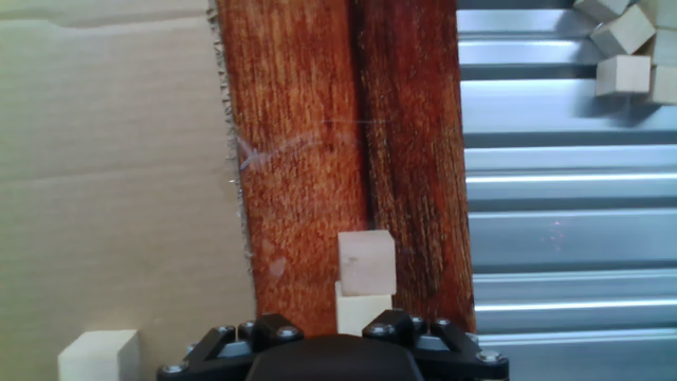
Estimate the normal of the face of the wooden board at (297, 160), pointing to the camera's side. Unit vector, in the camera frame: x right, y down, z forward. x=0.03, y=0.11, z=-0.99
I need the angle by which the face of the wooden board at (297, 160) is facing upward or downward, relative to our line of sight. 3° down
